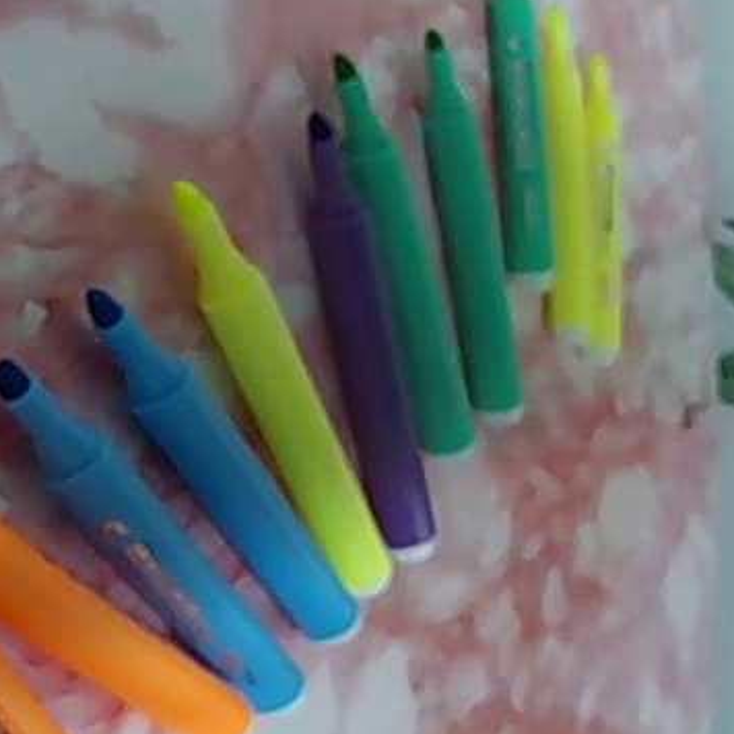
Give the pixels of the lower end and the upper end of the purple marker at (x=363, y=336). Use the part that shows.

(x=410, y=558) and (x=311, y=115)

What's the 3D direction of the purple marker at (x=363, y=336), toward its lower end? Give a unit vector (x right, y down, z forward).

(0.20, 0.93, 0.30)

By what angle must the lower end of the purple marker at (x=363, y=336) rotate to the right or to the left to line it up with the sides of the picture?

Turn it 13° left

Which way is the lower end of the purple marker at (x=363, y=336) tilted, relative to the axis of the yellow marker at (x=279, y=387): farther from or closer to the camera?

Closer

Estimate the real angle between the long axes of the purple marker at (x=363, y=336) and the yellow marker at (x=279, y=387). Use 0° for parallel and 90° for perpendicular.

17°

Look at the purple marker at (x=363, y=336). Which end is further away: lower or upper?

Lower

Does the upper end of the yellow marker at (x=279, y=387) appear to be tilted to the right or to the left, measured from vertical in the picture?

Left

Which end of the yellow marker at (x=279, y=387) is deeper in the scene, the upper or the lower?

Lower

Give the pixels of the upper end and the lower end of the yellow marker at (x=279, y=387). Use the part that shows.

(x=181, y=181) and (x=373, y=595)

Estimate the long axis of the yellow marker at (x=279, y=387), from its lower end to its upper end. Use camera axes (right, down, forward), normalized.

(-0.33, -0.79, -0.52)

